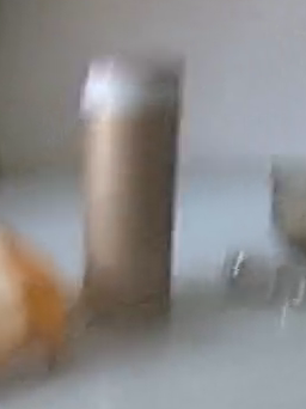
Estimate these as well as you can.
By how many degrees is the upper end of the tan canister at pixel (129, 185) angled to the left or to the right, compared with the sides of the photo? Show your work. Ends: upper (132, 57); lower (130, 314)
Result: right by 1 degree
